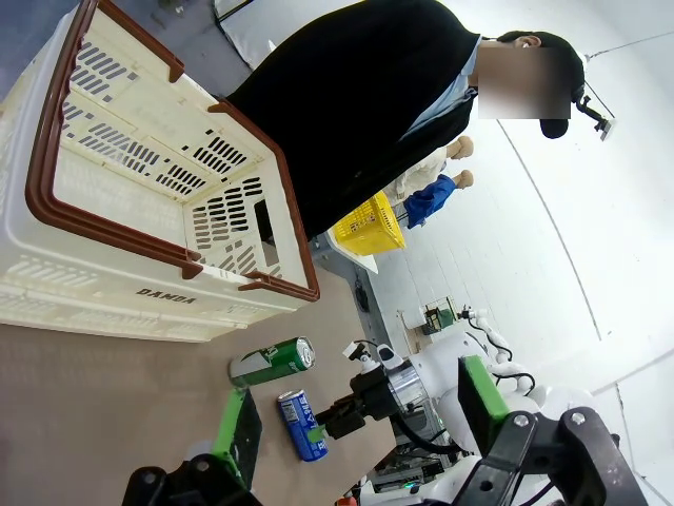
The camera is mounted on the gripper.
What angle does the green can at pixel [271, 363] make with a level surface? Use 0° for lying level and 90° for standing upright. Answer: 88 degrees
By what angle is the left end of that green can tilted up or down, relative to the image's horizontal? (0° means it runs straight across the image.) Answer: down by 17 degrees
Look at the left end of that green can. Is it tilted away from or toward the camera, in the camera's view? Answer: away
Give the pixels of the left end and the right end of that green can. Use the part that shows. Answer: [229, 376] and [313, 350]
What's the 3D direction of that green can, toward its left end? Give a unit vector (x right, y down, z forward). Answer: x=-0.89, y=0.37, z=0.26
